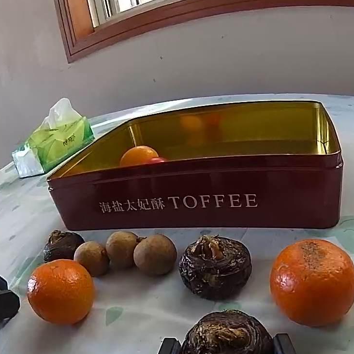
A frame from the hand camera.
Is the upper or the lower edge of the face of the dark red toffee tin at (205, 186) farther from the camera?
the lower edge
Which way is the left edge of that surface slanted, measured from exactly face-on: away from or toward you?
away from me
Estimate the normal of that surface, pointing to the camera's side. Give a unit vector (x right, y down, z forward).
x=-0.34, y=0.41, z=-0.84
